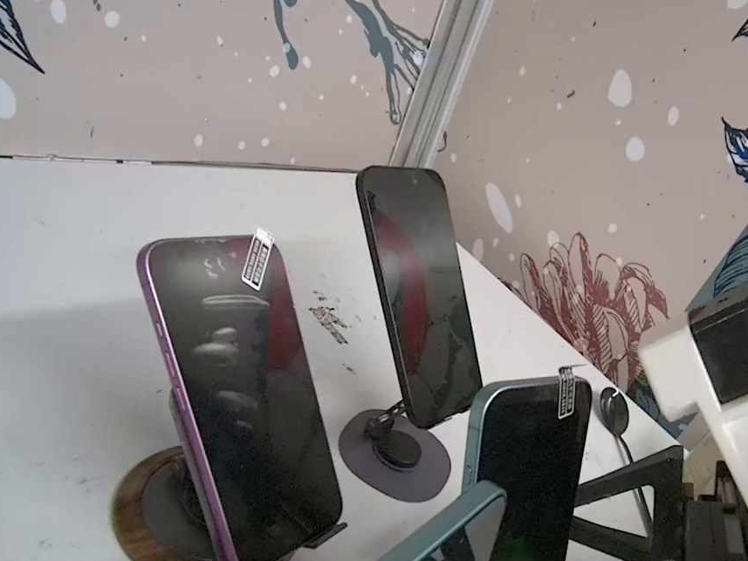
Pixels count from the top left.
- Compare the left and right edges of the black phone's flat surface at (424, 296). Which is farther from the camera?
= Right
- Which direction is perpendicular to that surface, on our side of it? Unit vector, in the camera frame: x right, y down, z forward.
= [0.63, -0.16, -0.76]
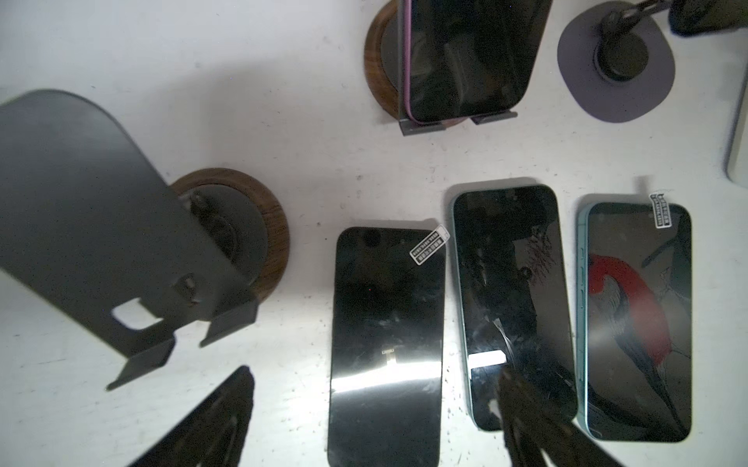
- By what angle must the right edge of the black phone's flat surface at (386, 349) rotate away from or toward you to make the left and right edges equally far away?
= Turn it 3 deg toward me
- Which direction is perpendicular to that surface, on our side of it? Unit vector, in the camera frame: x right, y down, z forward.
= [0.01, 0.00, -1.00]
